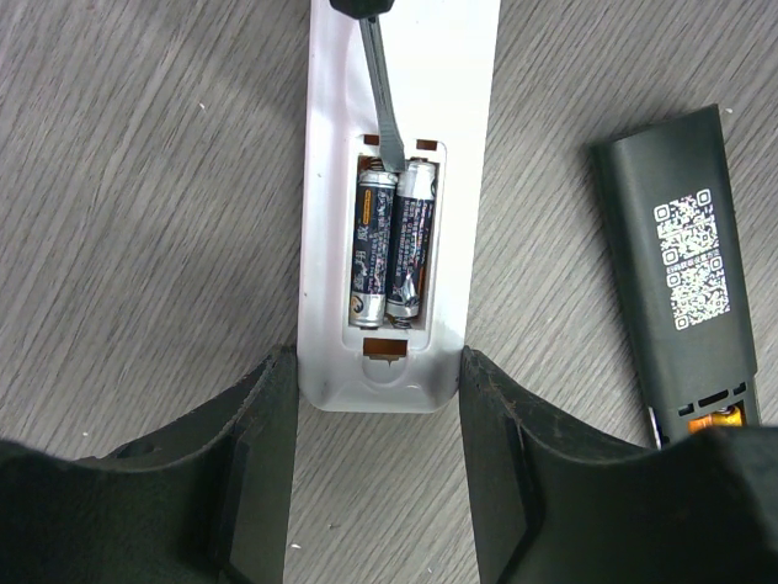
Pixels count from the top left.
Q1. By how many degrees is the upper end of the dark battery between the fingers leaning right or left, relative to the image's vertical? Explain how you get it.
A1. Ends: upper (420, 161); lower (399, 327)
Result: Right by 7°.

